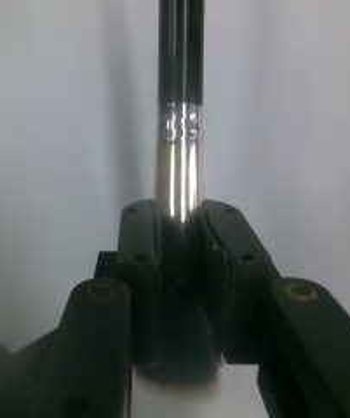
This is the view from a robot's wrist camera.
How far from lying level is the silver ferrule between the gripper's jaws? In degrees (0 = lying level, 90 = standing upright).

21 degrees

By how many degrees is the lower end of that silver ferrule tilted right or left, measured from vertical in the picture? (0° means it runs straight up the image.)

0 degrees

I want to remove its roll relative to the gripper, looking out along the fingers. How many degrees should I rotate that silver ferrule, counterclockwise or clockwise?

Turn it 2 degrees clockwise

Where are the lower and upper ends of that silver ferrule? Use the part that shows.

x=179, y=222 and x=178, y=103

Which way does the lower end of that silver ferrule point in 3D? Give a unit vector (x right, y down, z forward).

x=0.01, y=0.99, z=0.17

